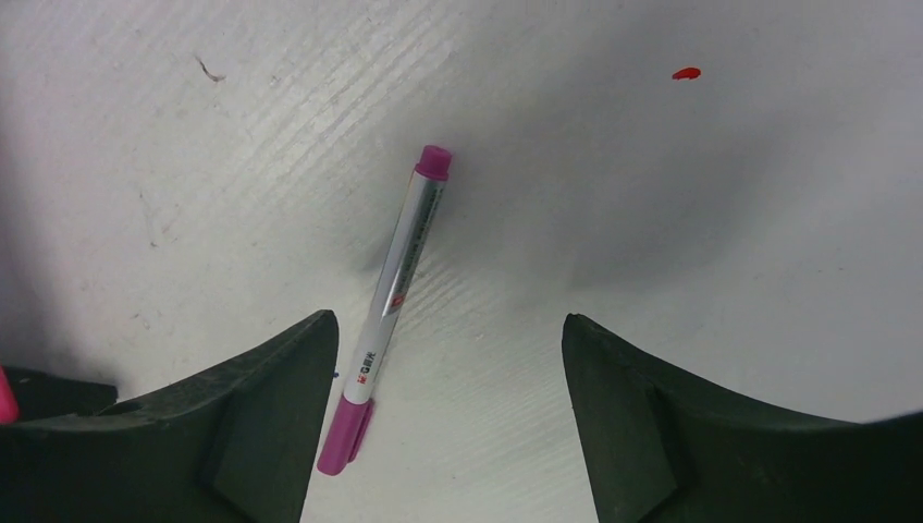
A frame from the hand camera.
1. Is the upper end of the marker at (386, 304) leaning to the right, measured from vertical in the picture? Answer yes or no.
yes
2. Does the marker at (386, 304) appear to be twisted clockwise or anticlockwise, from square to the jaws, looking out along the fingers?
clockwise
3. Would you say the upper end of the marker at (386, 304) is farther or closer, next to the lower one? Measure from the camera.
closer
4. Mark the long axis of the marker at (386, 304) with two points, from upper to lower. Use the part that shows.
(437, 146) and (332, 475)
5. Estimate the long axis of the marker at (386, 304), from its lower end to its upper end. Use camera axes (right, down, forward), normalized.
x=0.33, y=-0.83, z=-0.44
